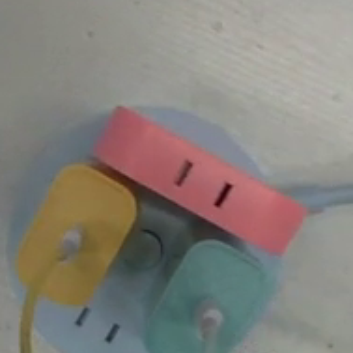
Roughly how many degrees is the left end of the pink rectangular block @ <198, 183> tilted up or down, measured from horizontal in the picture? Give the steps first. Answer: Ends: left <103, 132>; right <293, 235>
Result: 29 degrees up
